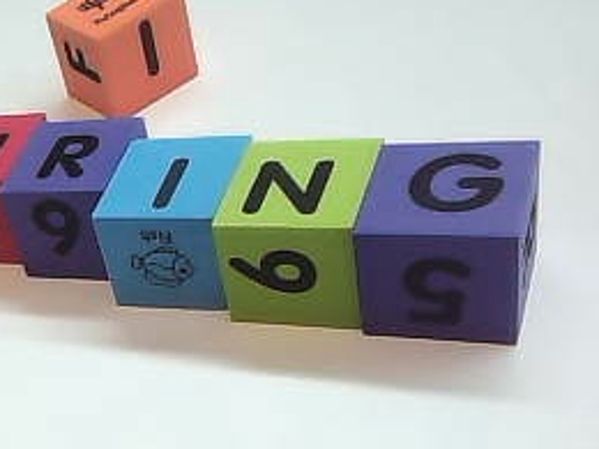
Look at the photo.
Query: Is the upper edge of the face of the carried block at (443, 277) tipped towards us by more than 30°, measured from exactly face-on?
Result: yep
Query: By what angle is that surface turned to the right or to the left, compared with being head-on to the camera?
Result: 13° to the left
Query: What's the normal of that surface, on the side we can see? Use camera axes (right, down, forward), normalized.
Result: [-0.24, 0.65, -0.72]
